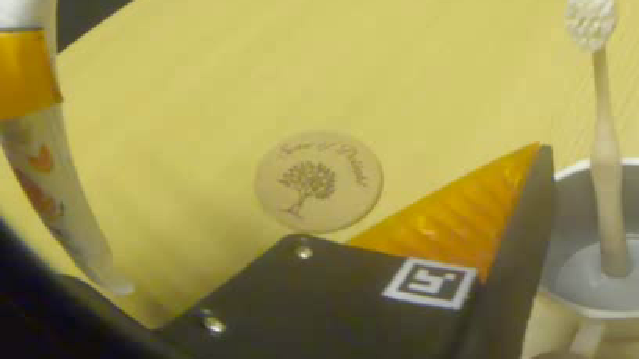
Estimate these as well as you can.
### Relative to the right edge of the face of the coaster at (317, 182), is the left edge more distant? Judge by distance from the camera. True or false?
true

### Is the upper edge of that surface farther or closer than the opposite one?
farther

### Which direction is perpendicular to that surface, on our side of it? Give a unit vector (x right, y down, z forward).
[-0.38, -0.55, -0.74]

